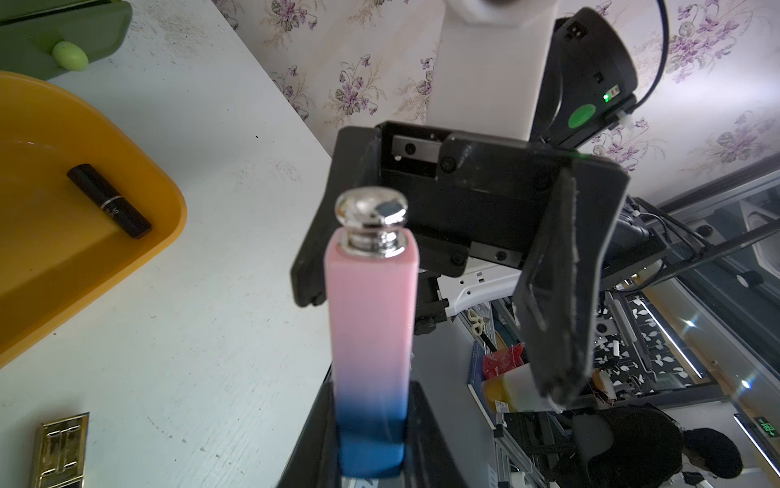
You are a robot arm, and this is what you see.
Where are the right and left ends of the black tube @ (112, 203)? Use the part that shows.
(146, 234) and (73, 167)
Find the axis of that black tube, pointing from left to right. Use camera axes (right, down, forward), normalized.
(0.62, 0.73, 0.28)
